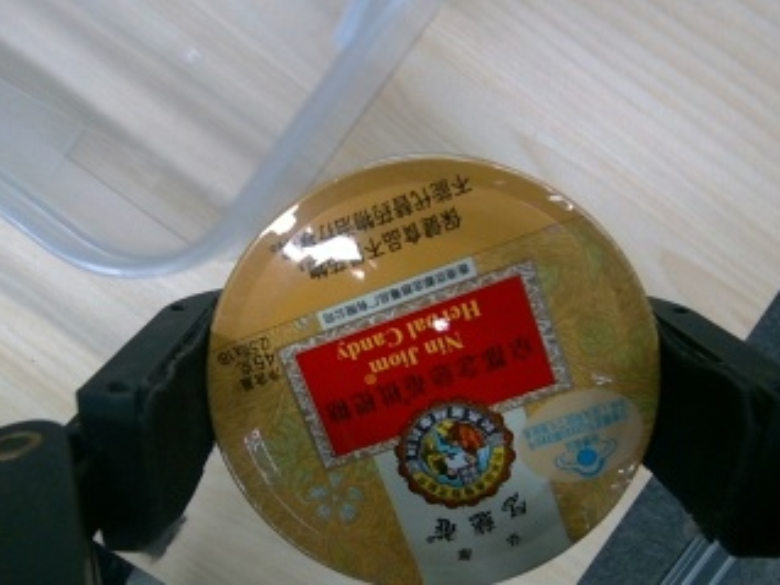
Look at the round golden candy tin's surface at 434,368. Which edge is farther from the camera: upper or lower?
Lower
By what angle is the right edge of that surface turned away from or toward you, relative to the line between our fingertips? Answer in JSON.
{"direction": "toward", "degrees": 1}
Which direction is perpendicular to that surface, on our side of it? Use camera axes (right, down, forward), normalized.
x=0.02, y=0.16, z=-0.99
